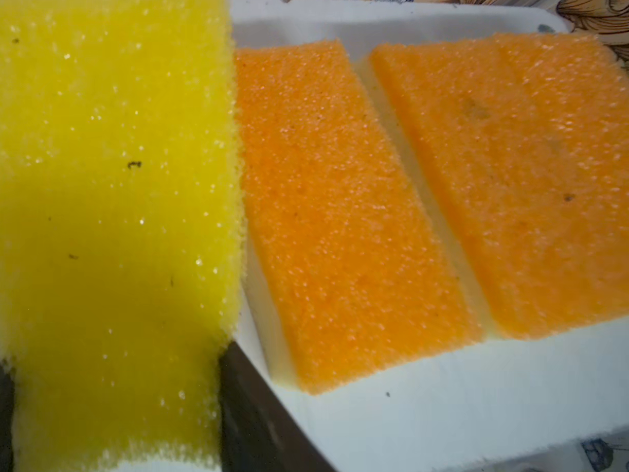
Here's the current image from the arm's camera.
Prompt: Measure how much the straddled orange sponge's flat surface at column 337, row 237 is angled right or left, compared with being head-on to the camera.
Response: Right by 40°

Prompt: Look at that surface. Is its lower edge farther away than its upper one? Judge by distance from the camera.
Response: No

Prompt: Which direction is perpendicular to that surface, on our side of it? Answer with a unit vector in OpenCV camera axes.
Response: (0.59, -0.21, -0.78)

